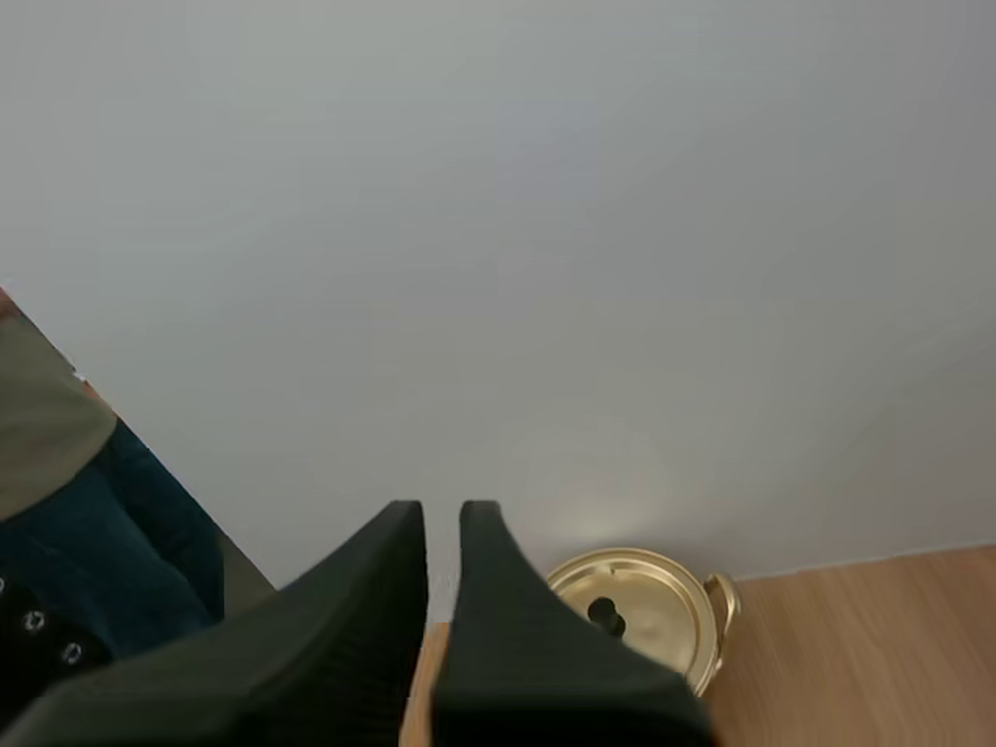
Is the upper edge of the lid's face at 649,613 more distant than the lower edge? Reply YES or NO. YES
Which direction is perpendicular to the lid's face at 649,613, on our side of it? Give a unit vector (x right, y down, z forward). x=-0.27, y=-0.83, z=-0.49
